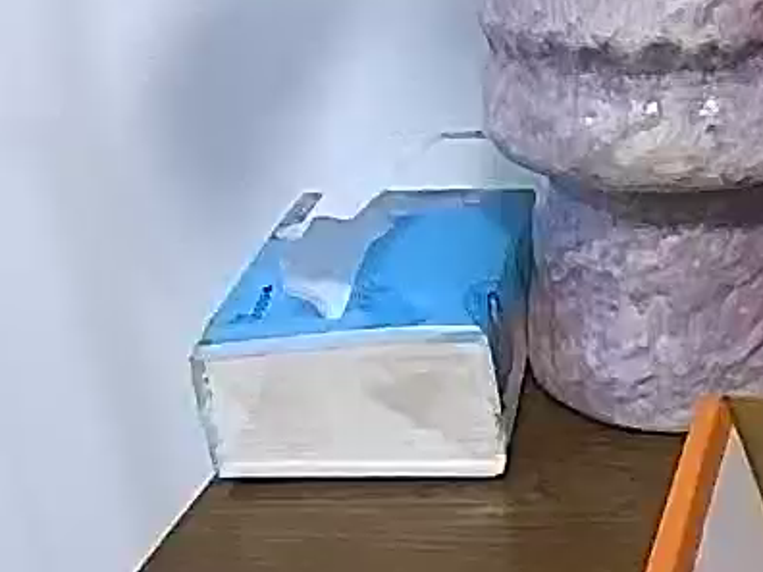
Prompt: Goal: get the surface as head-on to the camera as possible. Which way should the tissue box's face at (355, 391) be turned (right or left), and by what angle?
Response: Turn it 13 degrees right

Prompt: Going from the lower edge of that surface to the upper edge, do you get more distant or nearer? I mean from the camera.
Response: Nearer

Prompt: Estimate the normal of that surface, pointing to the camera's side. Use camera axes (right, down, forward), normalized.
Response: x=-0.19, y=0.37, z=-0.91

